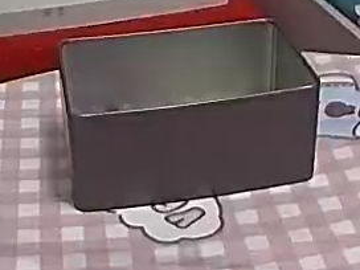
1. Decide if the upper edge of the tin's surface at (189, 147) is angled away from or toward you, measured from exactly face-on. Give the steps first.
Normal (right, down, forward): (0.20, 0.54, -0.82)
Result: Toward me.
